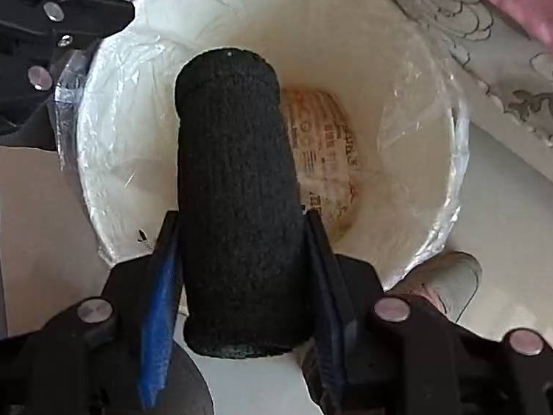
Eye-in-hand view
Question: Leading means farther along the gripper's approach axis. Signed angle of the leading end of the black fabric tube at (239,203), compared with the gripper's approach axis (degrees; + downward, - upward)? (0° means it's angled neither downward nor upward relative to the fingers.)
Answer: -43

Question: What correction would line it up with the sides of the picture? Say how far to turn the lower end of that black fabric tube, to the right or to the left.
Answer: turn it 6 degrees to the left

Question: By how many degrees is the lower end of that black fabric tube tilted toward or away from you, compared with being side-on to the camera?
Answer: 24 degrees toward me

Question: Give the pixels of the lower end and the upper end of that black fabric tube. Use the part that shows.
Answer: (254,357) and (224,48)

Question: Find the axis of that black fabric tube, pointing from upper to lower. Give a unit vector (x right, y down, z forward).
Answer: [0.13, 0.93, -0.35]

